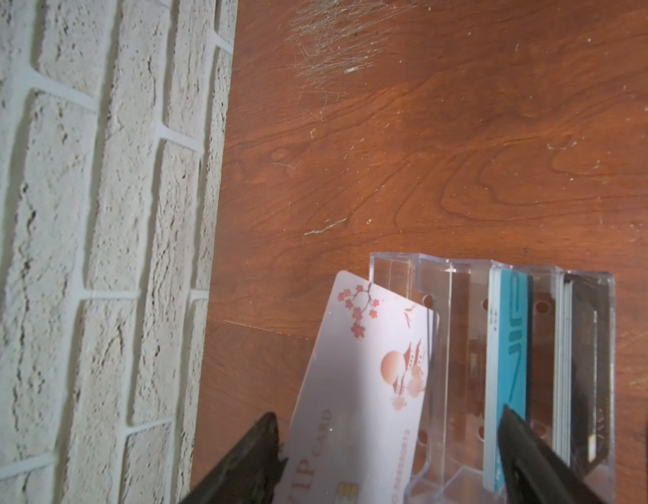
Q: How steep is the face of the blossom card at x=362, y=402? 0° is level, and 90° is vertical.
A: 62°
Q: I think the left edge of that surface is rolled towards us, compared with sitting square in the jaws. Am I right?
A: Yes
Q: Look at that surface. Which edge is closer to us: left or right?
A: The left edge
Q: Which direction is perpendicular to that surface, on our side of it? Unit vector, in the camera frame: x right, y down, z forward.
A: [0.35, -0.18, -0.92]
